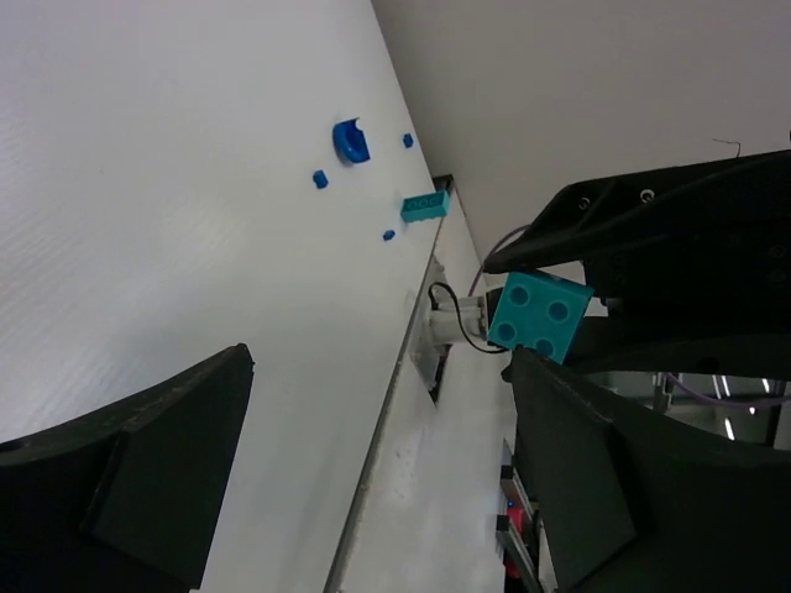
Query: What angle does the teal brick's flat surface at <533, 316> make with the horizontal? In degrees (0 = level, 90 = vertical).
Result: 87 deg
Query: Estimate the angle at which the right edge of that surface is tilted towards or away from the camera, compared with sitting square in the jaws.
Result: 20 deg towards
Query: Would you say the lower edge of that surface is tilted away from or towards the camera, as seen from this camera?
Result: Away
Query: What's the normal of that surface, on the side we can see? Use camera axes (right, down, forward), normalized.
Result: x=-0.34, y=0.11, z=-0.93
